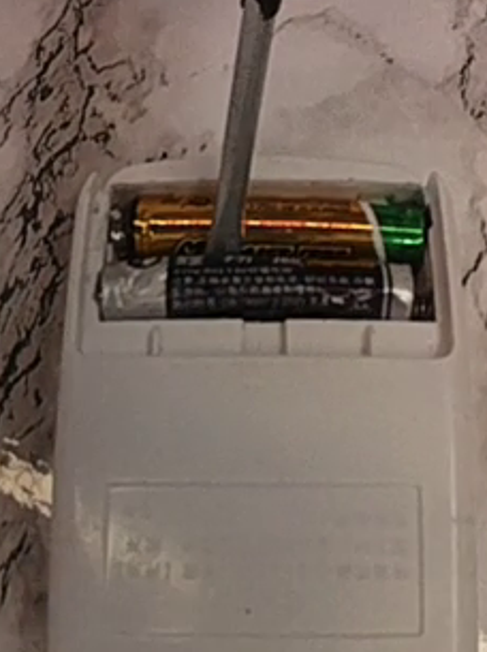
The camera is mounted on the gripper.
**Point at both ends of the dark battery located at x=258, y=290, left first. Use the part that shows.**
x=99, y=293 and x=418, y=293

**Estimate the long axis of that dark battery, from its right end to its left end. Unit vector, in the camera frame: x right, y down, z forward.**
(-1.00, 0.00, 0.03)

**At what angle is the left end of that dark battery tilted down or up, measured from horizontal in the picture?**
0 deg

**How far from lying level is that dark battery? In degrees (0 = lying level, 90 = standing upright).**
1 deg

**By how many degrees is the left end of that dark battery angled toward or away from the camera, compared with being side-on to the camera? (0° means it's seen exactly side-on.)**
0 deg

